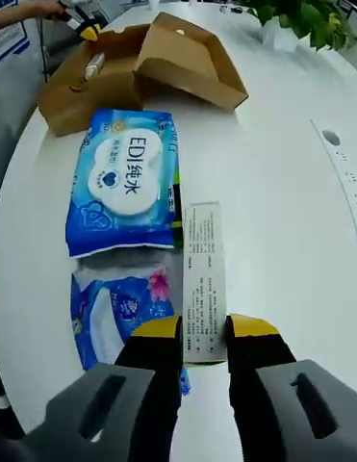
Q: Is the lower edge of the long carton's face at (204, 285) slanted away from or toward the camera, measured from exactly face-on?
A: Toward
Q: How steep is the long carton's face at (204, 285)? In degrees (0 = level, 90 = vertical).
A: 16 degrees
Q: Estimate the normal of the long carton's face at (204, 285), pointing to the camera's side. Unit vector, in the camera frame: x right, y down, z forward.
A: (-0.15, -0.53, -0.84)
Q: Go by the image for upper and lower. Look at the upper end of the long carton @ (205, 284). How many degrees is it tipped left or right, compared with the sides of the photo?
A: 0 degrees
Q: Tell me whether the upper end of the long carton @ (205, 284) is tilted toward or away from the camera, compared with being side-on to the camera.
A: Away
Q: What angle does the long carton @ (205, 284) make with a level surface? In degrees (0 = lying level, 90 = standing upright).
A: 15 degrees
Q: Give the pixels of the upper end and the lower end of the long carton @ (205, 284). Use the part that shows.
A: (205, 202) and (204, 365)
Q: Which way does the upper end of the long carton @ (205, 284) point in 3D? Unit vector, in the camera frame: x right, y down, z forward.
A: (0.07, -0.84, 0.53)
